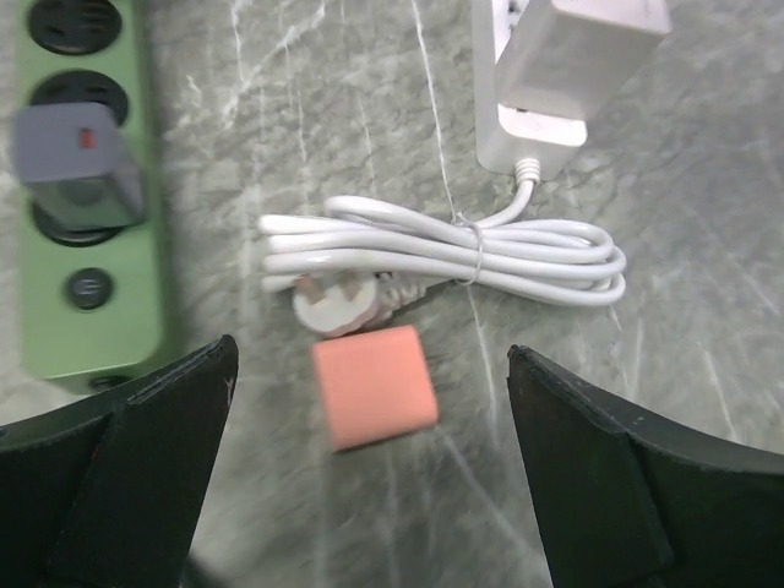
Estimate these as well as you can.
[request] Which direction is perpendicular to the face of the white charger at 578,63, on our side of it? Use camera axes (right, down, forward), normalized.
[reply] [-0.02, 0.93, -0.36]
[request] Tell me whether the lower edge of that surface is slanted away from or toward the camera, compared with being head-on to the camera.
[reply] Away
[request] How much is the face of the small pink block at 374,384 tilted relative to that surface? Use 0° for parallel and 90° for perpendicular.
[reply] 87 degrees
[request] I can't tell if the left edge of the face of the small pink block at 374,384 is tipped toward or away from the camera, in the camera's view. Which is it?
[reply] Toward
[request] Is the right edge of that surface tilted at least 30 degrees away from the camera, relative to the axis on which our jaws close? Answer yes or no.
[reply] No
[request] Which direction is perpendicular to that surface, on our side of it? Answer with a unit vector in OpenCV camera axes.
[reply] [0.23, -0.29, -0.93]
